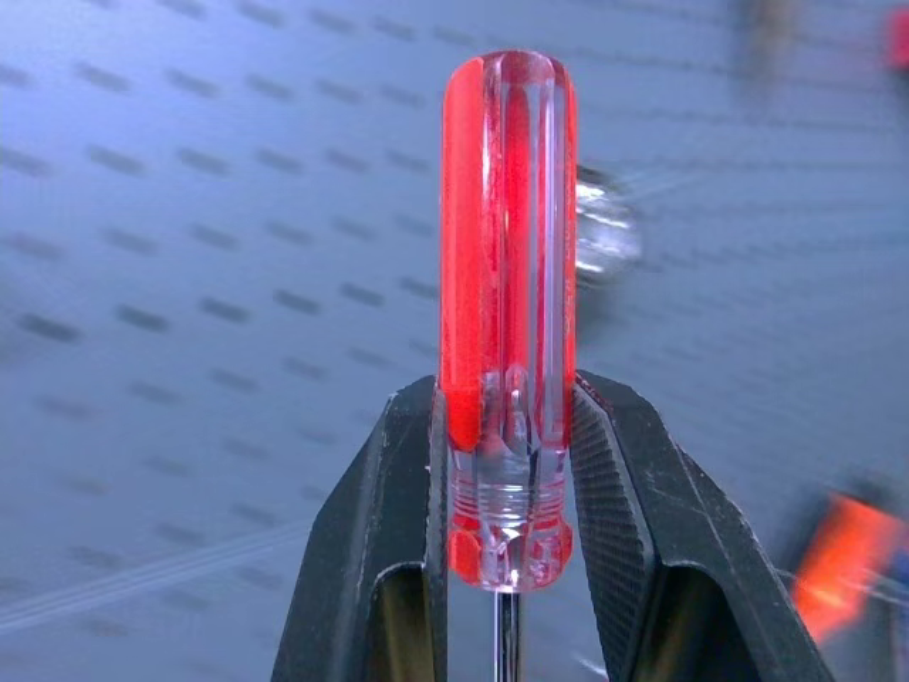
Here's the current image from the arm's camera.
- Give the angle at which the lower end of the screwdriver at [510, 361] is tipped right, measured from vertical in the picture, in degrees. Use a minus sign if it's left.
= -1
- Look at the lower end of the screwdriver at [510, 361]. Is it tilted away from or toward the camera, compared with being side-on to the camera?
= Away
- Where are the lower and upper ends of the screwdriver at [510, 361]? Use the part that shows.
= [504, 681] and [514, 50]
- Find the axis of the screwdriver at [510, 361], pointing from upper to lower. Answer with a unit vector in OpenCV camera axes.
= [0.00, 0.99, 0.11]
